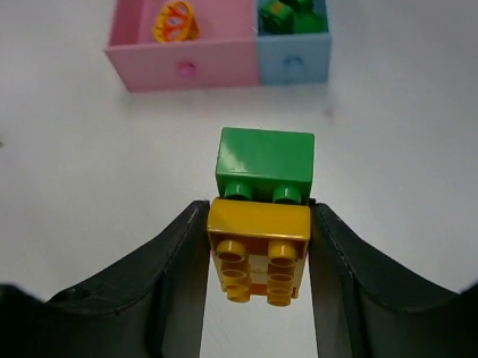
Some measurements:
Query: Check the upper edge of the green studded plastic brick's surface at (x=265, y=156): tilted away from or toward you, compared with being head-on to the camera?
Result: Away
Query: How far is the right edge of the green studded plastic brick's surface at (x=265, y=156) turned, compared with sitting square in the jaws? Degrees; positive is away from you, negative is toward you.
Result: 0
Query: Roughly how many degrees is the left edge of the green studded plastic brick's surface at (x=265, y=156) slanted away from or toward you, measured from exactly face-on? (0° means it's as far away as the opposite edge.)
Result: 0 deg
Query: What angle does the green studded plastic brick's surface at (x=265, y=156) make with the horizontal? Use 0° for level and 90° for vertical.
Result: 6 deg
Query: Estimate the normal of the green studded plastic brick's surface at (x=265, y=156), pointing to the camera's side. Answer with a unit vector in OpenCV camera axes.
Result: x=-0.05, y=-0.48, z=-0.87
